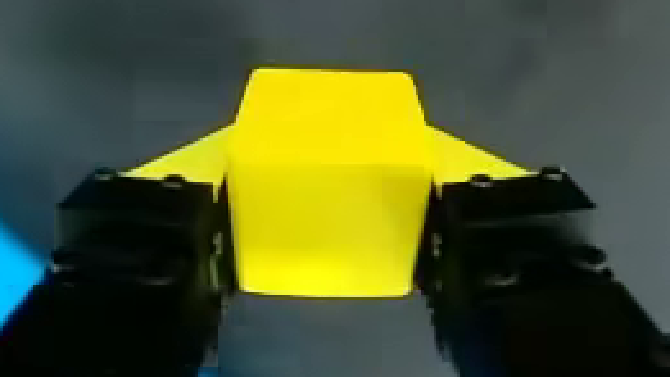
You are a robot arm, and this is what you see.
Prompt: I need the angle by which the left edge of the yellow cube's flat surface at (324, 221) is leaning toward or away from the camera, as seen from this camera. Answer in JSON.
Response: {"direction": "away", "degrees": 4}

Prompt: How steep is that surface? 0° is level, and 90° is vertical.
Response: 9 degrees

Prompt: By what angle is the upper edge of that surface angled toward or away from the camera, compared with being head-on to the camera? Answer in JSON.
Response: {"direction": "toward", "degrees": 40}

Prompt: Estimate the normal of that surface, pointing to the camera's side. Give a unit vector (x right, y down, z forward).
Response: (-0.03, 0.59, -0.81)

